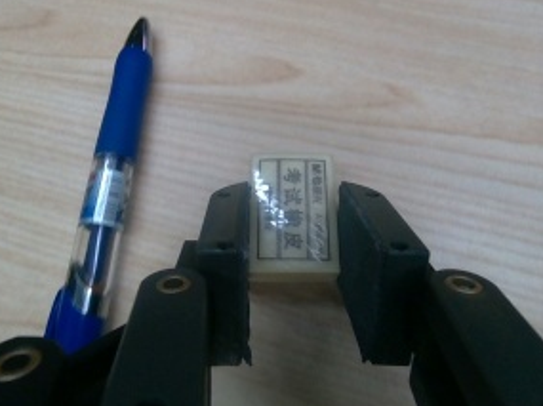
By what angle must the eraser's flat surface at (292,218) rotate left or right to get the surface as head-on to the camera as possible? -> Turn it 8° left
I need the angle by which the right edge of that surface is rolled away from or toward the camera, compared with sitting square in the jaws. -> 2° away
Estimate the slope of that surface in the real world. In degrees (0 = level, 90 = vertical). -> 5°
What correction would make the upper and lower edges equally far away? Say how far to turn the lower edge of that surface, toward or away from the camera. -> Turn it 19° away from the camera
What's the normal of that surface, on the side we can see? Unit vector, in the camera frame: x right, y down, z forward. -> x=0.08, y=-0.35, z=-0.93
